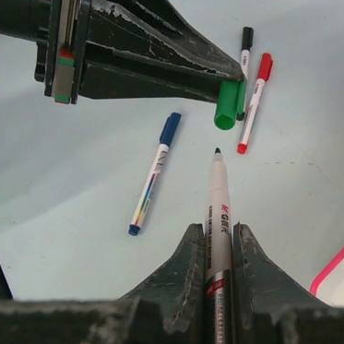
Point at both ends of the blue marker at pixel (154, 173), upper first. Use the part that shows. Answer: (176, 112) and (132, 235)
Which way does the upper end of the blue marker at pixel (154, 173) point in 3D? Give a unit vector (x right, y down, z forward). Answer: [0.28, -0.84, 0.47]
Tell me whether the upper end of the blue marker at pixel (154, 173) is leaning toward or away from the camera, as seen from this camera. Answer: Away
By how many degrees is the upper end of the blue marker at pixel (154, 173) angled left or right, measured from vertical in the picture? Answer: Right by 20°
